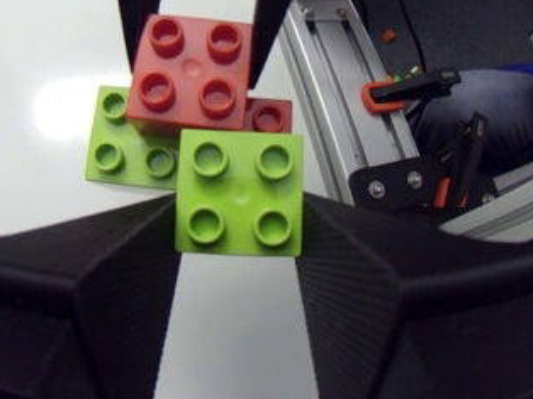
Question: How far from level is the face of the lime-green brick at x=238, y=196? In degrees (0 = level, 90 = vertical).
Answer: 16°.

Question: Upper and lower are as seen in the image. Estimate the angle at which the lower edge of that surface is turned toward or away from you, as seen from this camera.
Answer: Toward by 3°.

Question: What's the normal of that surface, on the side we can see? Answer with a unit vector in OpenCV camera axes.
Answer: x=0.13, y=-0.04, z=-0.99

